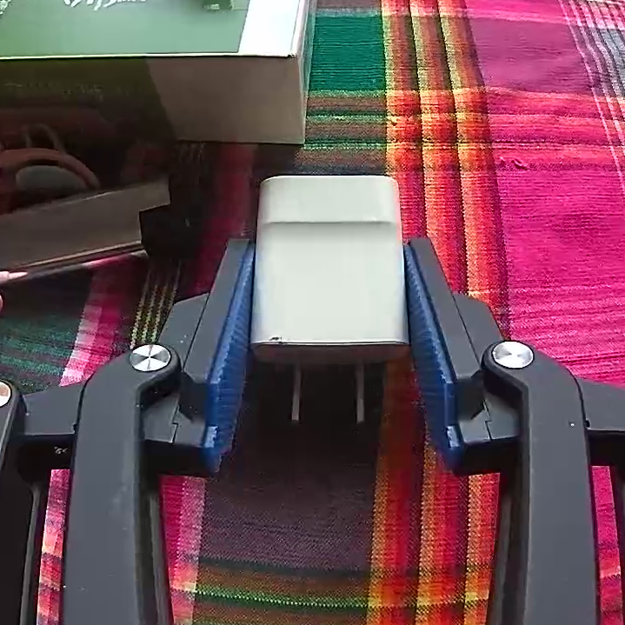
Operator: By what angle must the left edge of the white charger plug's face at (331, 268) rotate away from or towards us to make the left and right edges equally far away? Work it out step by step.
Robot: Normal (right, down, forward): (-0.03, -0.30, -0.95)
Result: 0 degrees
